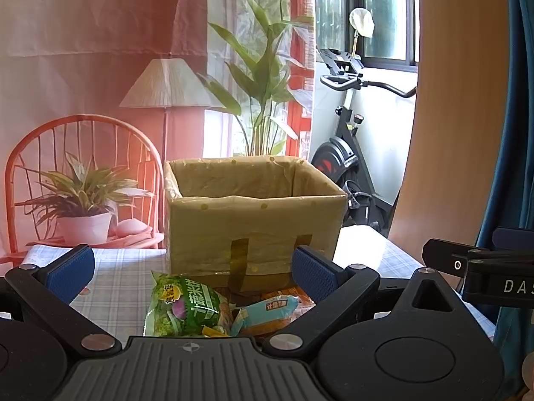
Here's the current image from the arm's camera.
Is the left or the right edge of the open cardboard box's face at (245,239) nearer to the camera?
Left

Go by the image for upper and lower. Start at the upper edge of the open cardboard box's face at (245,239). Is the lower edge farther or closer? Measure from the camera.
Farther

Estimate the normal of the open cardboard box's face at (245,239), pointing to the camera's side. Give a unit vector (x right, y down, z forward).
x=0.28, y=0.40, z=-0.87

